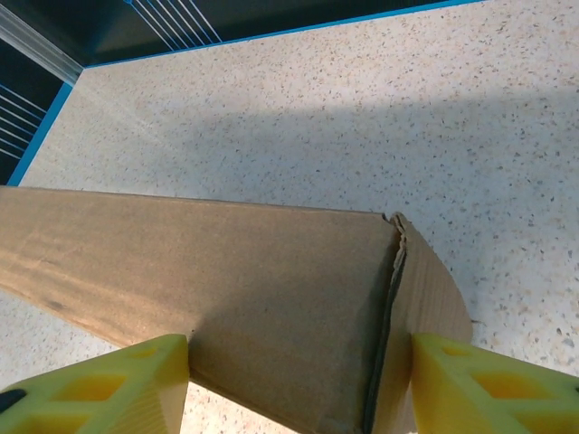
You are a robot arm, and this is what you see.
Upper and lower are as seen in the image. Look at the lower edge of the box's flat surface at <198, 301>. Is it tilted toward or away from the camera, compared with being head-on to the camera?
Toward
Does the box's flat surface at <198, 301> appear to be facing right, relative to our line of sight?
No
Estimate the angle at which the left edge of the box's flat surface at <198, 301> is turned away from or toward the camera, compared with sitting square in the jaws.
28 degrees away
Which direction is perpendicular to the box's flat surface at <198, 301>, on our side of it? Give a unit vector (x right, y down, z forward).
x=-0.48, y=-0.45, z=-0.75
